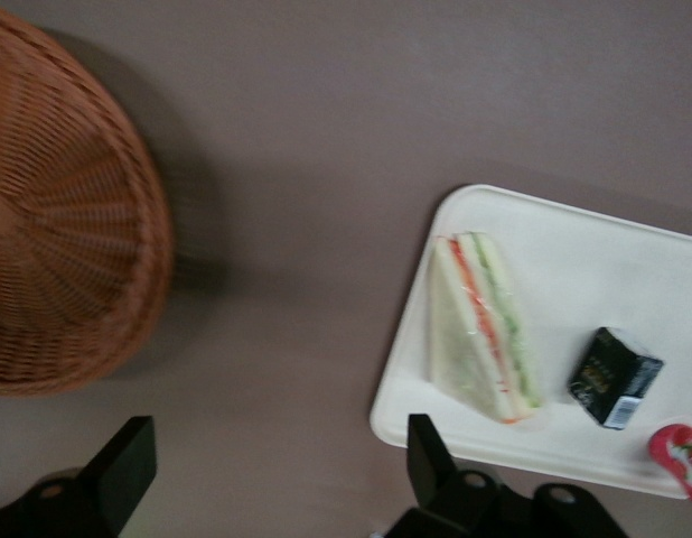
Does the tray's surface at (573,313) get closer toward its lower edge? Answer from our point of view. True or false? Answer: False.
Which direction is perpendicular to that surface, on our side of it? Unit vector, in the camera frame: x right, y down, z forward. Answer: [0.03, 0.35, -0.94]
